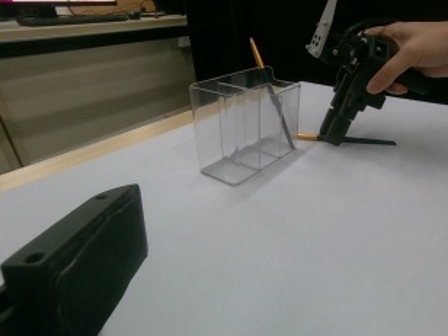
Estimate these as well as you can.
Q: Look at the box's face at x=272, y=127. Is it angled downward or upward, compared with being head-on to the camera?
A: downward
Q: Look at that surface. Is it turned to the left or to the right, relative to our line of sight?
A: to the right
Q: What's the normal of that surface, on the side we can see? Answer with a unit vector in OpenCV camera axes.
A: x=0.71, y=0.31, z=-0.63
